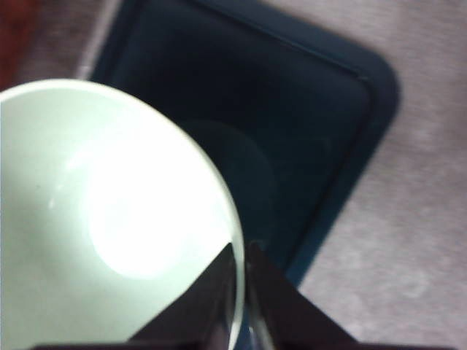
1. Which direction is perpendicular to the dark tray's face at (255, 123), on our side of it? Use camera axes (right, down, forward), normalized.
x=-0.20, y=0.07, z=-0.98
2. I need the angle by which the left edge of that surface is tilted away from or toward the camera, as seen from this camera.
away from the camera by 8°
